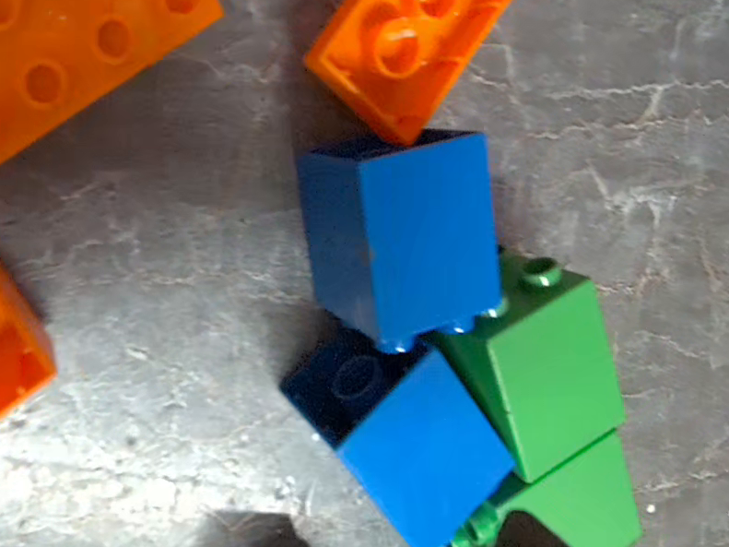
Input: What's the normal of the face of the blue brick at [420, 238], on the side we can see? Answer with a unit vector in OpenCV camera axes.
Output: (0.50, 0.21, -0.84)
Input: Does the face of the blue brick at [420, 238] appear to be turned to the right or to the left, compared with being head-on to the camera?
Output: right
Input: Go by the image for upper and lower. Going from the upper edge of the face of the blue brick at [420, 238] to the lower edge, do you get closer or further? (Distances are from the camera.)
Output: further
